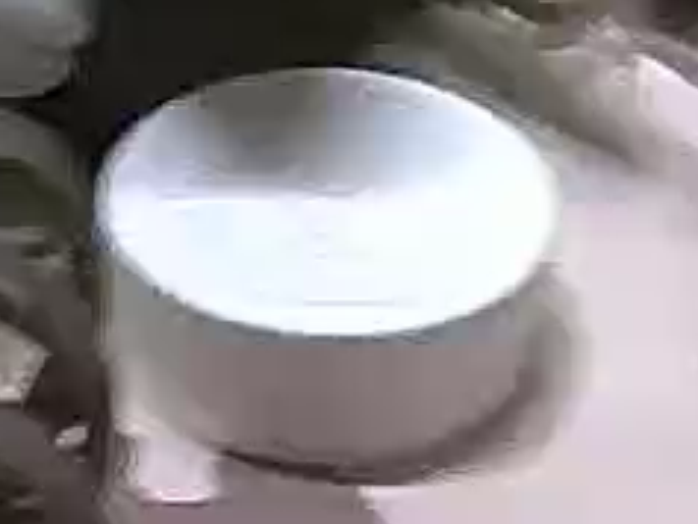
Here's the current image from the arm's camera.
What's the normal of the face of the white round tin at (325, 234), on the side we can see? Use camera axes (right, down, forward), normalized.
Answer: [0.11, -0.79, -0.61]
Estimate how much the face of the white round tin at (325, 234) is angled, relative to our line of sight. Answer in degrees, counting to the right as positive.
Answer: 10
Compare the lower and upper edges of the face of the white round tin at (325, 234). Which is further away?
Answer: Upper.
